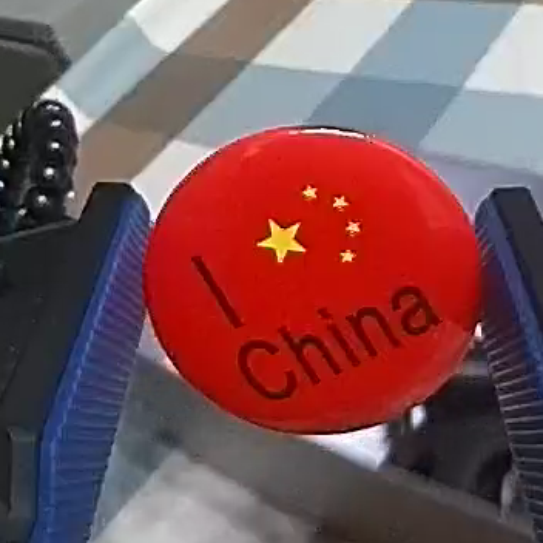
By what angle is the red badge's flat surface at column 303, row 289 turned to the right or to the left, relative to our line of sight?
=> to the left by 3°
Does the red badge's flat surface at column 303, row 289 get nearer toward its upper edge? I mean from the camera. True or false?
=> true
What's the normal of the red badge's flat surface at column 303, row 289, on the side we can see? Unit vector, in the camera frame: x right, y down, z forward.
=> [-0.09, 0.29, -0.95]
